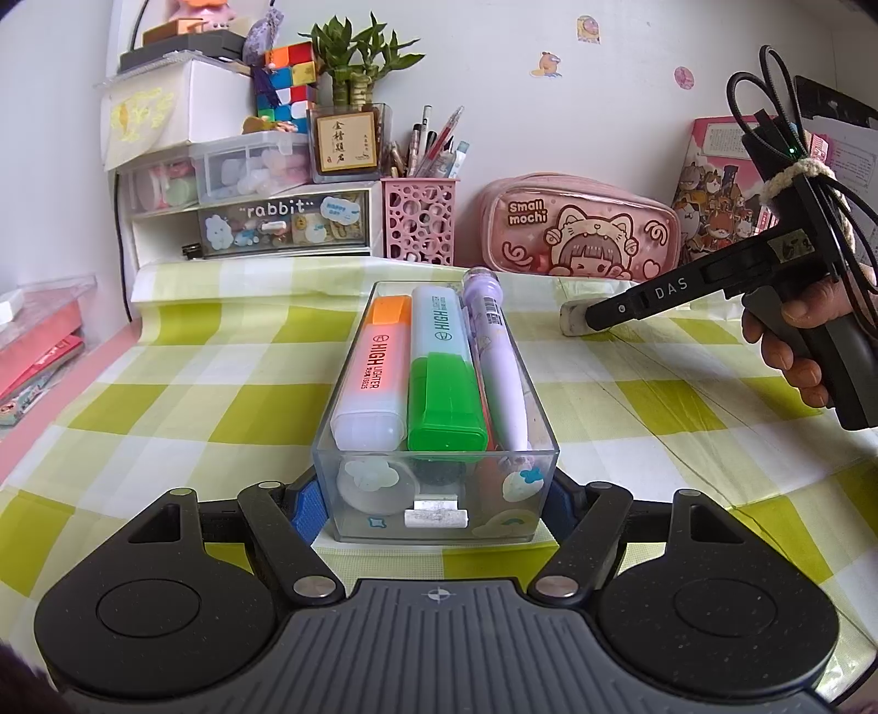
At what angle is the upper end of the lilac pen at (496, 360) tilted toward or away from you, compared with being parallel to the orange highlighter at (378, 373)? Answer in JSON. {"direction": "toward", "degrees": 5}
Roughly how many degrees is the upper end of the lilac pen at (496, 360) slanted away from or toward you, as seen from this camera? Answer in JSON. {"direction": "away", "degrees": 59}
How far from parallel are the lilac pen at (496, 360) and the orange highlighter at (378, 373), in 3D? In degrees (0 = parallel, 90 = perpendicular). 5 degrees
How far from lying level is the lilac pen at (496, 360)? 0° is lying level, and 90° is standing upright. 6 degrees
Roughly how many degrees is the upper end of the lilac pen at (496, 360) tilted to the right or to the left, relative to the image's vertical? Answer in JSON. {"direction": "left", "degrees": 12}
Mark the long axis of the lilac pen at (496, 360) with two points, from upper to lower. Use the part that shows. (475, 267) and (516, 453)
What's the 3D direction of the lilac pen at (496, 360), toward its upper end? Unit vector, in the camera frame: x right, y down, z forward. (-0.01, -0.56, 0.83)
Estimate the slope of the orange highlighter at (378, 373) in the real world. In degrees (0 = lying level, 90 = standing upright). 0 degrees
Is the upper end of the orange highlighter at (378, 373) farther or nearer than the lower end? Farther
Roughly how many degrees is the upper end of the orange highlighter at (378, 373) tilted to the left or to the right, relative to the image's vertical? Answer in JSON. {"direction": "right", "degrees": 11}
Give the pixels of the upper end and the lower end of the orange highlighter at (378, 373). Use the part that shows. (395, 292) and (363, 455)
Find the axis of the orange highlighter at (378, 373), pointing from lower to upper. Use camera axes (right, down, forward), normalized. (-0.03, -0.48, 0.88)
